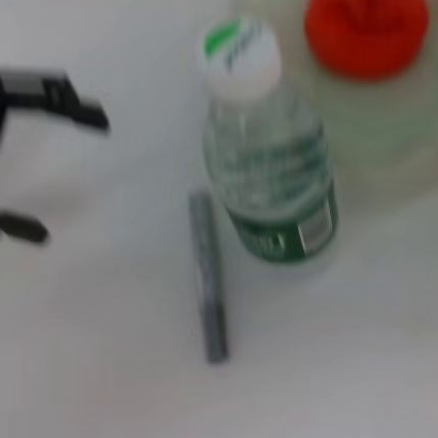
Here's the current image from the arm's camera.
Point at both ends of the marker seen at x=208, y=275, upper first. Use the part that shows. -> x=198, y=191 and x=218, y=363
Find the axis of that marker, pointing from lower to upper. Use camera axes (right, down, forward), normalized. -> x=-0.12, y=-0.89, z=0.45
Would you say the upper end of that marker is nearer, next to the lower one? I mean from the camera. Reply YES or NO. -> NO
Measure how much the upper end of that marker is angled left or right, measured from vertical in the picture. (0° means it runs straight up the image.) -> Left by 6°.
